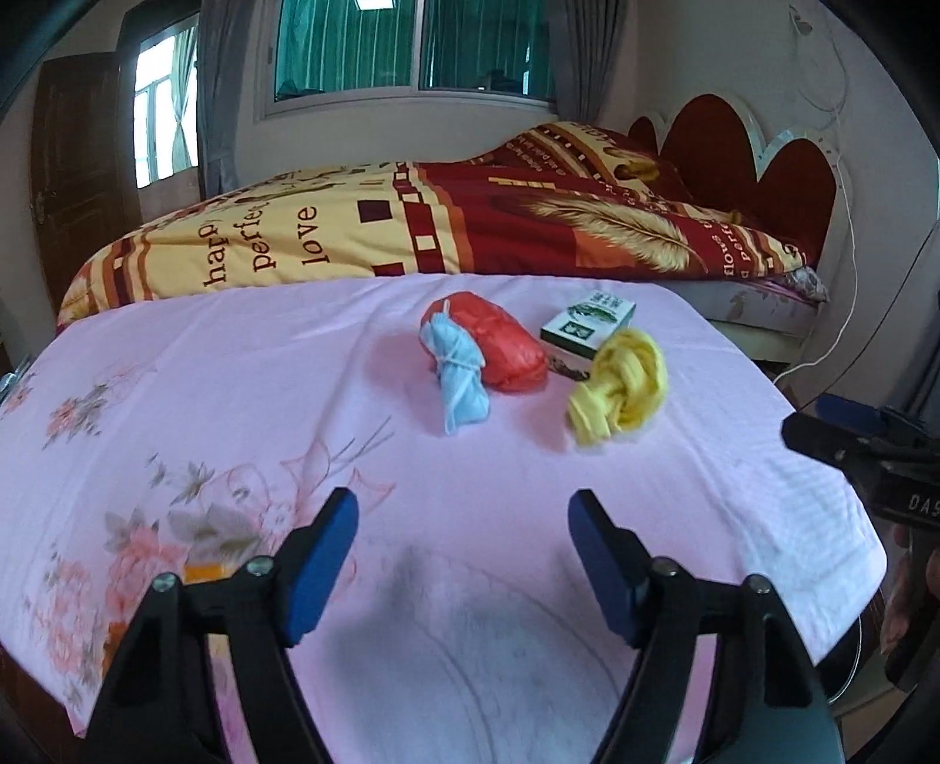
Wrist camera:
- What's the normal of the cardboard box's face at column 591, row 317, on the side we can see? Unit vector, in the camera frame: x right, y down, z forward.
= [0.00, -0.79, -0.61]
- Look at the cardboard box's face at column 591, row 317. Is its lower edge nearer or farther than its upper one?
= Nearer
